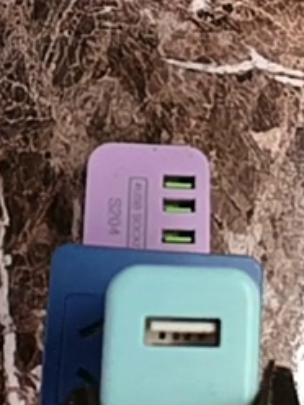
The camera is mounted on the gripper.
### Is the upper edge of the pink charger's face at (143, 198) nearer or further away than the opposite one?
Further away

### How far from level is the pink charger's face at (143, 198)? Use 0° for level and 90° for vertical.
1°

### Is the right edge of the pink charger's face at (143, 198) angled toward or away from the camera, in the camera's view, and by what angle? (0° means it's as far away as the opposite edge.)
Away from the camera by 5°

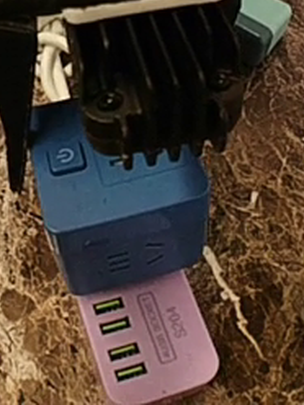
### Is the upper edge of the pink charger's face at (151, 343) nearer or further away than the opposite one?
Further away

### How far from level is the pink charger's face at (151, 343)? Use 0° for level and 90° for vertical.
2°

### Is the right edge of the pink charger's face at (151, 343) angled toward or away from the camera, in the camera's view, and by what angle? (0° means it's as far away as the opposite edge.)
Away from the camera by 5°

